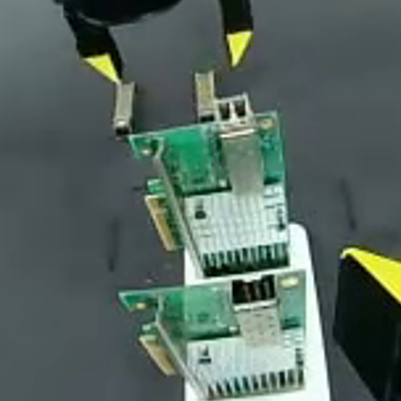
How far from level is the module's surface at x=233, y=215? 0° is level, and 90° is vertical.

87 degrees

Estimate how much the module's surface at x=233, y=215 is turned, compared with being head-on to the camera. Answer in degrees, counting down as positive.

53

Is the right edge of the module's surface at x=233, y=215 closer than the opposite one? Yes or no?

No

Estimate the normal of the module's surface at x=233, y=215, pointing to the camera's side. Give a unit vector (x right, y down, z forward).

[0.08, 0.77, -0.63]

